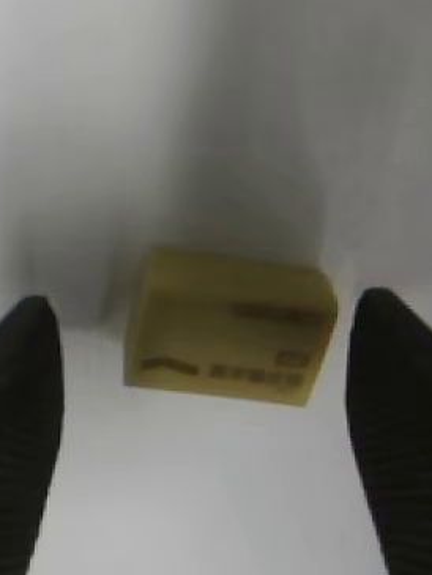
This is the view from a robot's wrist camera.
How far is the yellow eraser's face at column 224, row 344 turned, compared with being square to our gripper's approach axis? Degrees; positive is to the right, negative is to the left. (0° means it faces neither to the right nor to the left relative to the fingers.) 4
